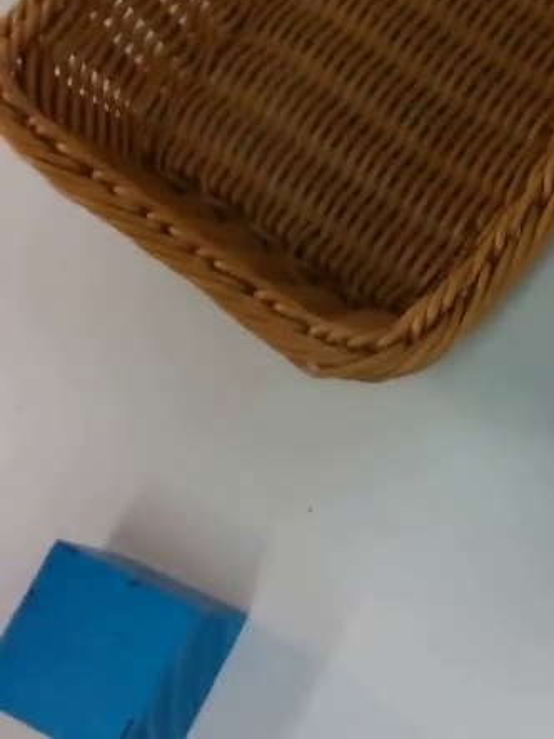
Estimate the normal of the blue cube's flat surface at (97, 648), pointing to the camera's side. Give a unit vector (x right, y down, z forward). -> [-0.27, -0.30, -0.92]
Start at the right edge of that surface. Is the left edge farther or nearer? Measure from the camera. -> farther
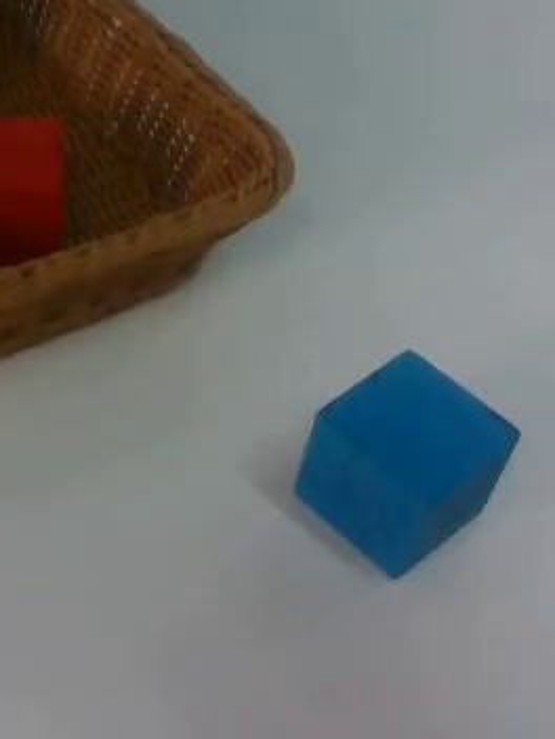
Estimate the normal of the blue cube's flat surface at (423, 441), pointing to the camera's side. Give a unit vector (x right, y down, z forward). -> [0.15, -0.64, -0.75]
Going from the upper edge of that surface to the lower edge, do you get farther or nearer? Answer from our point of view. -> nearer
